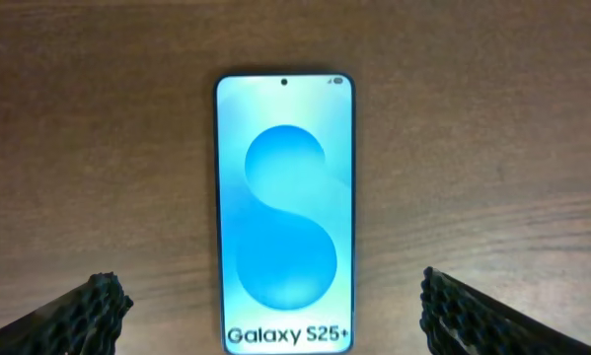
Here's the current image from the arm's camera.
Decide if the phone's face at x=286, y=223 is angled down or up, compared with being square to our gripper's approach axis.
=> up
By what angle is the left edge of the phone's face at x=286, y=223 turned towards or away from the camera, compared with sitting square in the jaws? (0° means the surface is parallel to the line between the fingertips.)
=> towards by 1°
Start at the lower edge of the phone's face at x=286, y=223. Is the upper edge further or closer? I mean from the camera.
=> closer
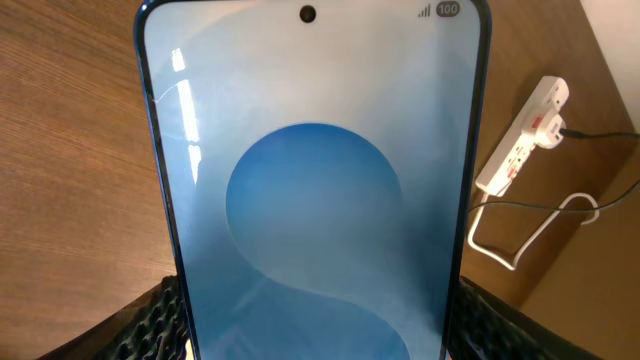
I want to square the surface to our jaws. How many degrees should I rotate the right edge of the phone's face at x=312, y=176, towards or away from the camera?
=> turn it towards the camera by 1°
